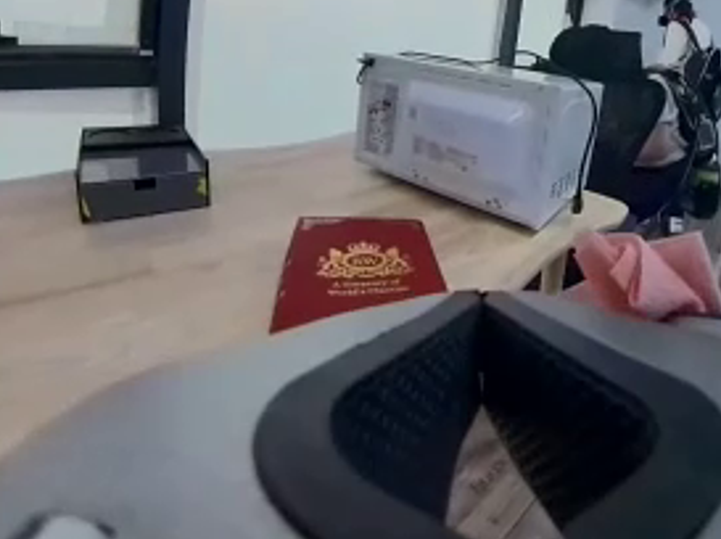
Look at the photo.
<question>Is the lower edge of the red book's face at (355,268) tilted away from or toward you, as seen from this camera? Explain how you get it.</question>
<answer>Normal (right, down, forward): (0.00, -0.82, -0.58)
Result: Toward</answer>
